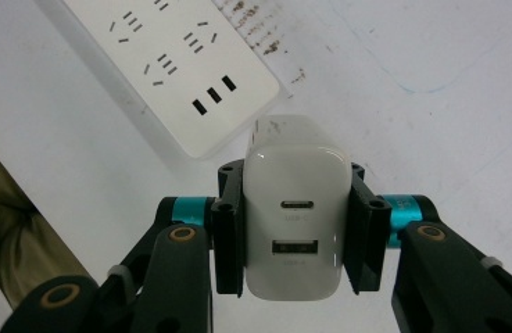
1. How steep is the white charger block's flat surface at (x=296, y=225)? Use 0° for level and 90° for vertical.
18 degrees
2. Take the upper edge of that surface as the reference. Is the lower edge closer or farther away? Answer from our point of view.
farther away
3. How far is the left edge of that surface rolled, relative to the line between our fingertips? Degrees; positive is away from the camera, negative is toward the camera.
0
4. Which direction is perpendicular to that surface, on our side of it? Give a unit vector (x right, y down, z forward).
(0.01, 0.30, -0.95)
